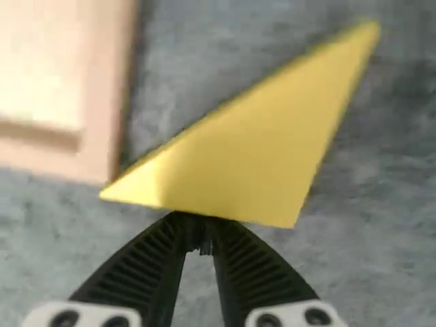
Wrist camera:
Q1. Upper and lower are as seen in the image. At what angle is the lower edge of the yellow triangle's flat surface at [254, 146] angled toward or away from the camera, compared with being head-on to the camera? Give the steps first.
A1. Normal (right, down, forward): x=-0.04, y=0.46, z=-0.89
Result: 25° away

